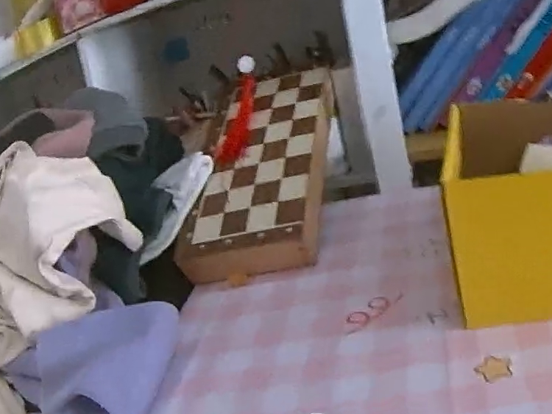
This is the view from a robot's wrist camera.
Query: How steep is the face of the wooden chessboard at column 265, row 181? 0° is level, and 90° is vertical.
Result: 25 degrees
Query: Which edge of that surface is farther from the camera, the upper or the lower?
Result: upper
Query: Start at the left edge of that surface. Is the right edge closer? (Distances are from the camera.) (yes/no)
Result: yes
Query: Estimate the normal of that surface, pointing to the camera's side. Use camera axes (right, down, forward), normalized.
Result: [-0.36, -0.63, -0.68]
